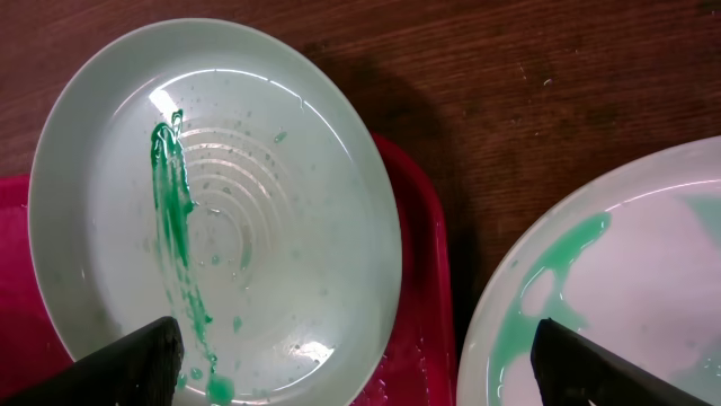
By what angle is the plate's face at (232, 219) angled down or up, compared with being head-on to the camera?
10° down.

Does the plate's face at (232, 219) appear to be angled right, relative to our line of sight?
Nope.

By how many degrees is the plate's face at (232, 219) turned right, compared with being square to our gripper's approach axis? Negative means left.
-16

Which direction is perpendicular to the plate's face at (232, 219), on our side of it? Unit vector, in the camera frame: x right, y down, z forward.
[-0.26, 0.11, -0.96]

